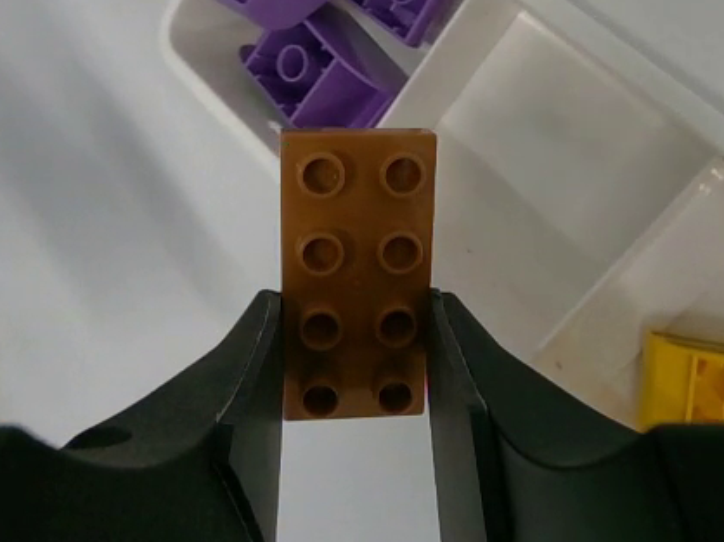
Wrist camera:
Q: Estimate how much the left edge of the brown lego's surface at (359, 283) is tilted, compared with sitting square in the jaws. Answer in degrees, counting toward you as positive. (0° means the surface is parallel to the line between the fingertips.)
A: 6
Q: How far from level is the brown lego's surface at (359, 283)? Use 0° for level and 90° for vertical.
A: 39 deg.
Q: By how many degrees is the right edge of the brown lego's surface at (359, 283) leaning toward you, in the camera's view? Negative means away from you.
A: -6
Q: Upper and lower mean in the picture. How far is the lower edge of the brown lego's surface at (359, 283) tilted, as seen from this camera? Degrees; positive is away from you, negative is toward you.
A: 18
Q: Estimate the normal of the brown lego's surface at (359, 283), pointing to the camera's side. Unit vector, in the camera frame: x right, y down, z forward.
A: x=0.10, y=0.30, z=-0.95
